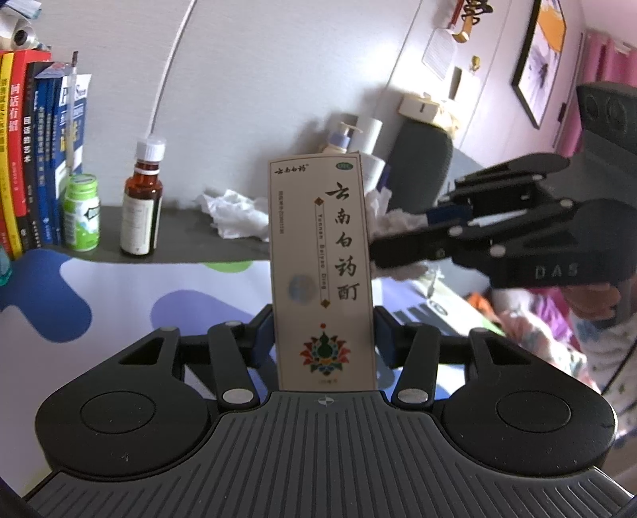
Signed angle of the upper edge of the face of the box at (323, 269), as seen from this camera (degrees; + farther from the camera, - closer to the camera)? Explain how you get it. Normal (right, down, forward): [-0.09, -0.10, -0.99]
Result: 4
